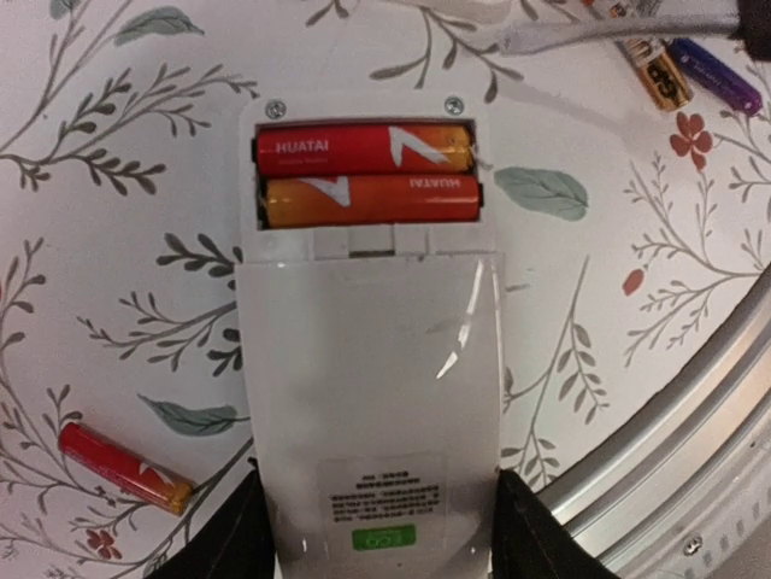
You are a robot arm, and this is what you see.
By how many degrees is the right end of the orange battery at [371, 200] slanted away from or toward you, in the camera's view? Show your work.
Ends: right [479, 197]; left [263, 207]
Axis, left to right (right, down, forward): x=0.99, y=-0.06, z=0.09
Result: 4 degrees away
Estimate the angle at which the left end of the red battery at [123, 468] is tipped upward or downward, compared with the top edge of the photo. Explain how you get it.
Ends: left [62, 429]; right [187, 502]
Result: 30 degrees up
